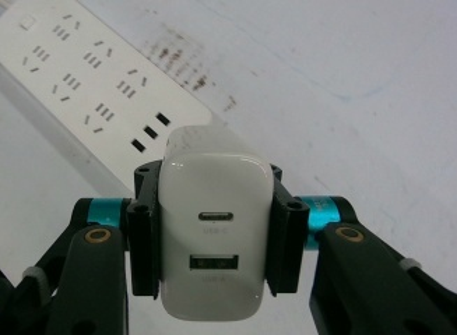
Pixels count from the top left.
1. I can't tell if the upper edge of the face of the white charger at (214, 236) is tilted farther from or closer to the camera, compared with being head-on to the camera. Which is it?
Closer to the camera
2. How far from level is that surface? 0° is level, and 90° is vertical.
27°
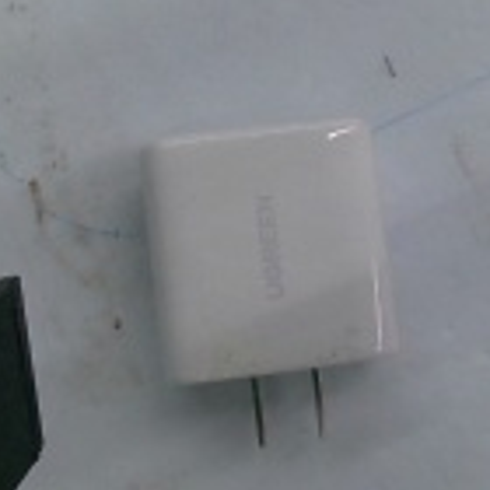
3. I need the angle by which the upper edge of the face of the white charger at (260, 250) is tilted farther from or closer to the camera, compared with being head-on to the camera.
9° farther from the camera
